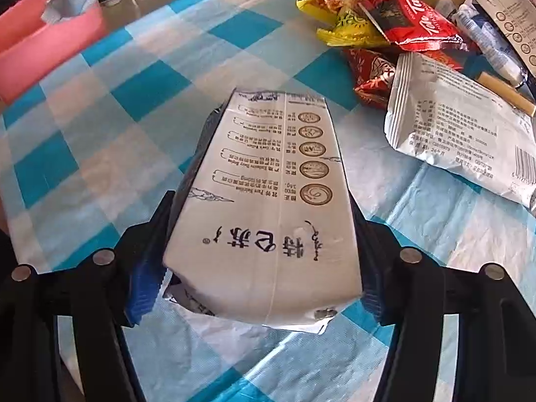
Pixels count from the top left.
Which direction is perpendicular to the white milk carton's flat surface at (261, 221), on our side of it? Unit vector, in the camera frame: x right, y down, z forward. (0.05, -0.62, -0.78)
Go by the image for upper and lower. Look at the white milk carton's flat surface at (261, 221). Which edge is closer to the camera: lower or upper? Lower.
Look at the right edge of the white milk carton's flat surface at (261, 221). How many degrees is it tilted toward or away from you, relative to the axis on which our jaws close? Away by 2 degrees.
